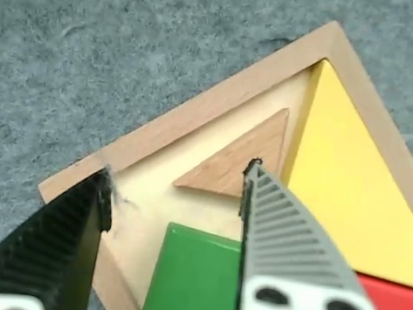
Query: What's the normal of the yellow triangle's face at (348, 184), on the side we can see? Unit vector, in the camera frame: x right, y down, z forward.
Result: [0.18, 0.10, -0.98]
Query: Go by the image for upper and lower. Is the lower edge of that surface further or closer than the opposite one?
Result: further
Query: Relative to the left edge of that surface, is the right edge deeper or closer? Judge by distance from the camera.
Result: deeper
